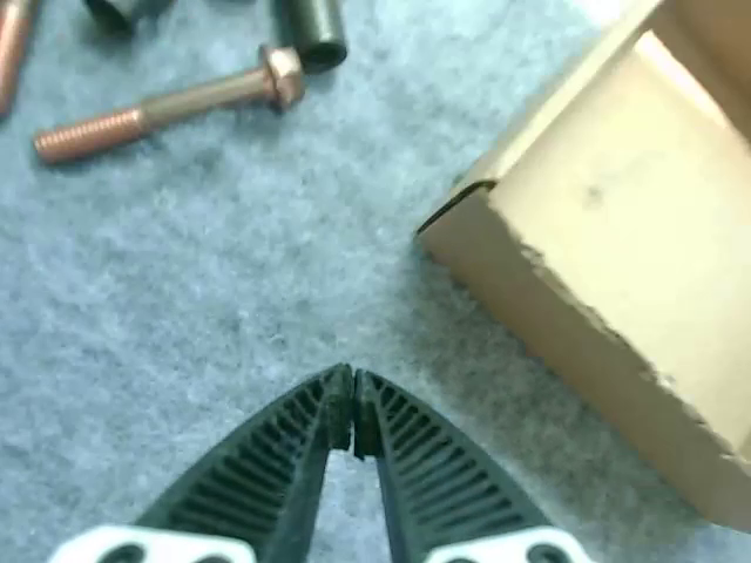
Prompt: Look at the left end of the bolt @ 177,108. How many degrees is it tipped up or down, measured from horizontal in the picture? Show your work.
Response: Ends: left 38,153; right 302,68
Result: 18° down.

